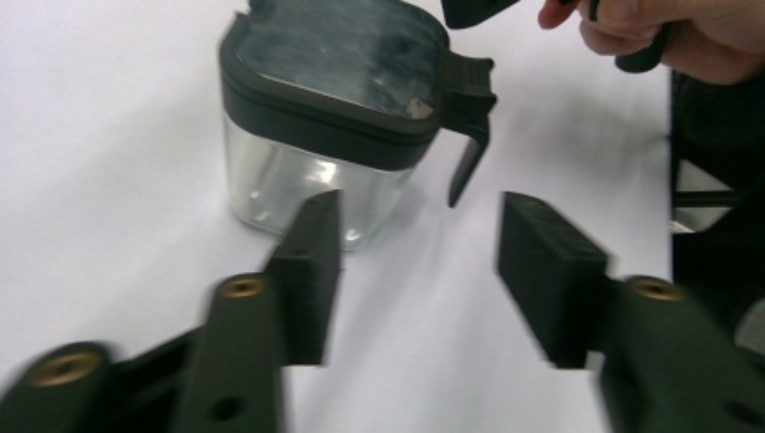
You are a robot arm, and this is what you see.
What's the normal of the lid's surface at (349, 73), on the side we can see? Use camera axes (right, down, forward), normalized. (0.28, -0.51, -0.81)
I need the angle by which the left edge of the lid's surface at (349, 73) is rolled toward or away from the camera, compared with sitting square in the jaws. toward the camera by 16°
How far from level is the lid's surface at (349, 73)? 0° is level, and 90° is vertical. 0°
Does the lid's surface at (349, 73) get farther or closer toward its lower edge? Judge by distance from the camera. closer
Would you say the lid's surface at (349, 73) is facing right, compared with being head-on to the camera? yep
